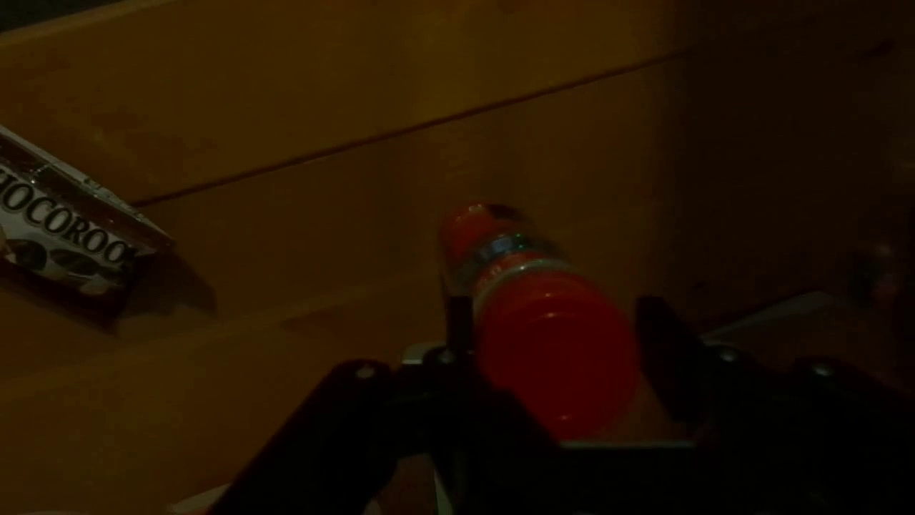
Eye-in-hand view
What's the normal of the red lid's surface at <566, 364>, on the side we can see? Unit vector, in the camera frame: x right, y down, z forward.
x=0.12, y=0.16, z=-0.98
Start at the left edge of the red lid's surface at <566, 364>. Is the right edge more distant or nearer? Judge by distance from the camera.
More distant.
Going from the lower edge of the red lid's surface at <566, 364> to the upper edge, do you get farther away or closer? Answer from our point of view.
Closer.
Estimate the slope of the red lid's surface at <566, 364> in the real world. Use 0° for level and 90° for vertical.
10 degrees.
